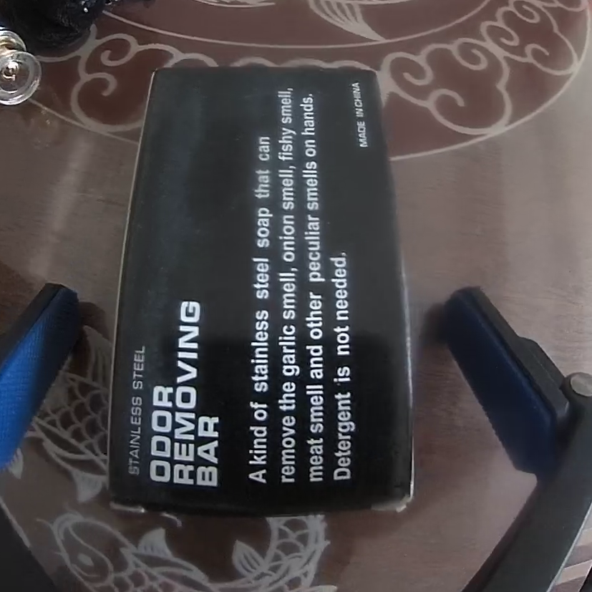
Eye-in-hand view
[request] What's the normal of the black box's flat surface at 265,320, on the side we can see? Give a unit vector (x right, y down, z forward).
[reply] (0.10, -0.25, -0.96)
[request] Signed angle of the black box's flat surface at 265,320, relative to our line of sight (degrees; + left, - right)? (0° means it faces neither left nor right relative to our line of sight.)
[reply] -2
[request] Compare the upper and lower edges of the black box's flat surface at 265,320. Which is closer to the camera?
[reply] Lower.
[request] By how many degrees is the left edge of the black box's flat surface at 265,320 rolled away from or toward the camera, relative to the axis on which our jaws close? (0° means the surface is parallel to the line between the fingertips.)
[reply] 1 degree toward.
